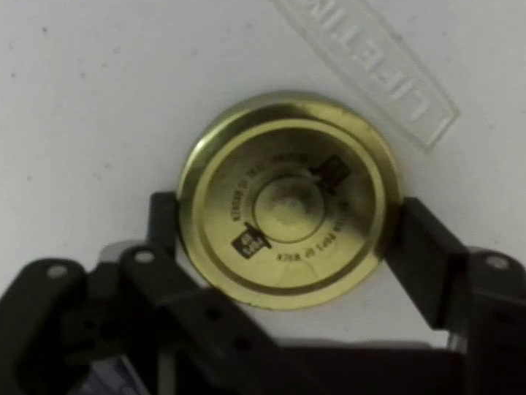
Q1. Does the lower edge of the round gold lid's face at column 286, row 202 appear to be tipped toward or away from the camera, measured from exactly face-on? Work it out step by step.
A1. Normal (right, down, forward): x=0.11, y=0.30, z=-0.95
Result: Away

